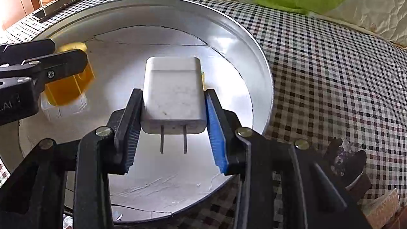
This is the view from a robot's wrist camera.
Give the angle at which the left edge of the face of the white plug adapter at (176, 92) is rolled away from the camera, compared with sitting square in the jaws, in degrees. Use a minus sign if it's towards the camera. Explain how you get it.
Normal (right, down, forward): [0.12, -0.42, -0.90]
Line between the fingertips: [0.99, -0.03, 0.16]
Result: 1

